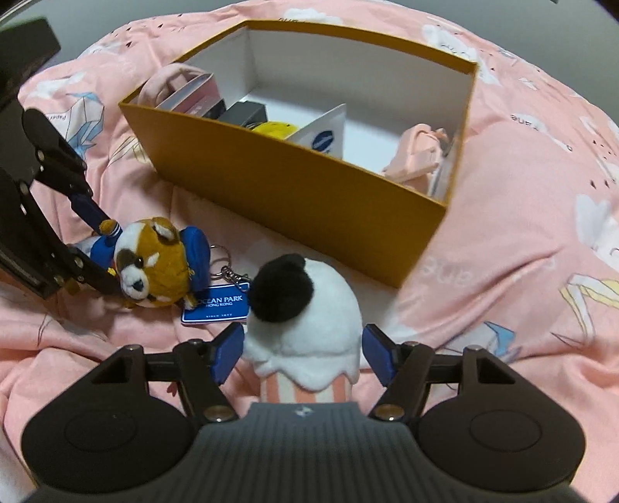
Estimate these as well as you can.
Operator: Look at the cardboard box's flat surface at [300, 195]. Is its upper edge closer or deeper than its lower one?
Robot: Closer.
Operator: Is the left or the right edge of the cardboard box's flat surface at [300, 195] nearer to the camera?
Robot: Right.
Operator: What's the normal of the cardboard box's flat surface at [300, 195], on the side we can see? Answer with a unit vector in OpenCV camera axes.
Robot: (-0.49, 0.77, -0.41)
